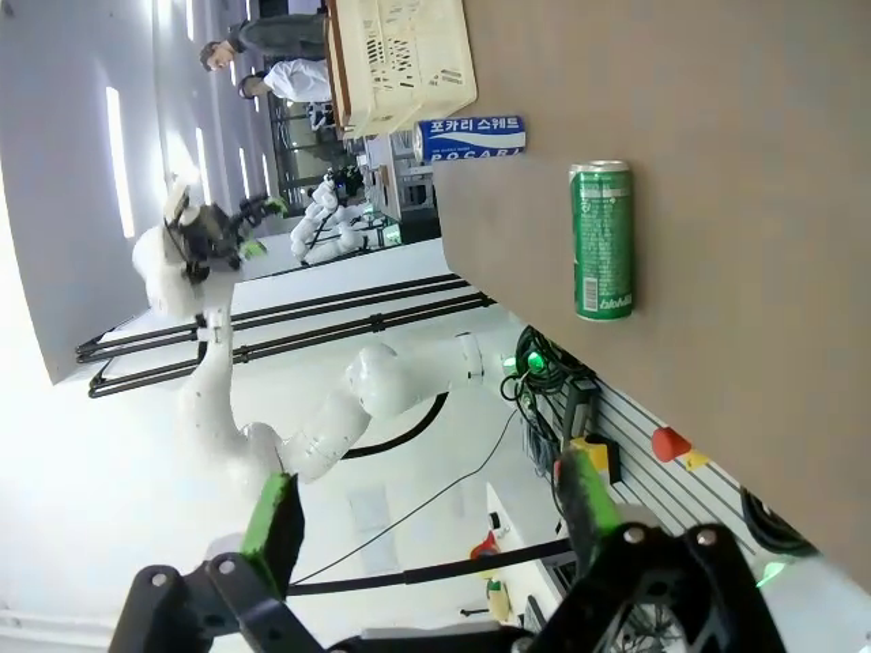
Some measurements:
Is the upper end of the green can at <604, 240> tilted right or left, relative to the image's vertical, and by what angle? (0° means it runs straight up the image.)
1° left
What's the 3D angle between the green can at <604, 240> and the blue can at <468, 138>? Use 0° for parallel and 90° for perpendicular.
88°
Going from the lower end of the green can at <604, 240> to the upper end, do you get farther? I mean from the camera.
no
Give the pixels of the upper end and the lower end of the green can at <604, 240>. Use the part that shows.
<601, 161> and <604, 320>
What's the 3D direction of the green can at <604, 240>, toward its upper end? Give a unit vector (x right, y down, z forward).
(-0.11, -0.93, -0.34)
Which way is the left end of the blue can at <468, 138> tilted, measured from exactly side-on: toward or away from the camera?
toward the camera
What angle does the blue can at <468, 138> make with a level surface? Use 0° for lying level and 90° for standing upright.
86°
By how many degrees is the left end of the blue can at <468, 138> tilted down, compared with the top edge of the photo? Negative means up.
3
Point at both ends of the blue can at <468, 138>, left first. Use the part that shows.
<413, 142> and <524, 136>
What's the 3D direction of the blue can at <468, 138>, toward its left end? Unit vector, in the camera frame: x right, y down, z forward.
(-0.96, 0.17, -0.24)
